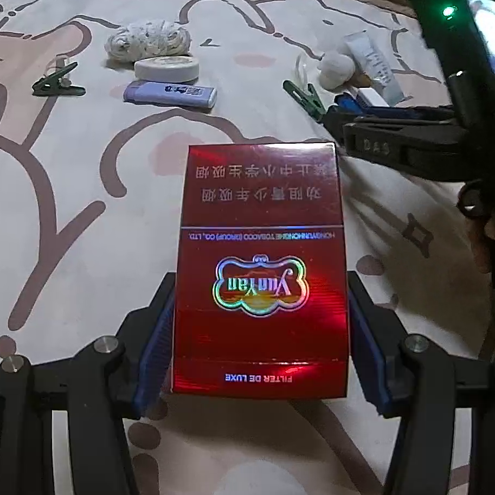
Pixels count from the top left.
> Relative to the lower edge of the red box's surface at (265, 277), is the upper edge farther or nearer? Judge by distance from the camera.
farther
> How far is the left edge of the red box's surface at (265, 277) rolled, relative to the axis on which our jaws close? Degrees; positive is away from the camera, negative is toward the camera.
2
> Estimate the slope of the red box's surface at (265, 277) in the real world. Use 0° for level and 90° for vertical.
17 degrees
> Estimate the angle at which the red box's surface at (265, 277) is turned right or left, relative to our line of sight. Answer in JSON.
{"direction": "none", "degrees": 0}
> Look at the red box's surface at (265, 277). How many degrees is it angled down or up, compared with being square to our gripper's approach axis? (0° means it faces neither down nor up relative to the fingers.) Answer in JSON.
{"direction": "up", "degrees": 44}
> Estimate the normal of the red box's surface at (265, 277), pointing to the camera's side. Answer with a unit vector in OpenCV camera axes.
x=-0.04, y=-0.34, z=-0.94
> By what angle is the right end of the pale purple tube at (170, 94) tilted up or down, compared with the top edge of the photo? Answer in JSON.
{"direction": "down", "degrees": 5}
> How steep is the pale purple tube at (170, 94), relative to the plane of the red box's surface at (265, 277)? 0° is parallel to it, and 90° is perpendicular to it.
5 degrees
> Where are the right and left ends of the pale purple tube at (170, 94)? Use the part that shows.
(216, 99) and (124, 91)
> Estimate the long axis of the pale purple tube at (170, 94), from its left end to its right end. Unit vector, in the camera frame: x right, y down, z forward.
x=0.99, y=0.15, z=-0.01
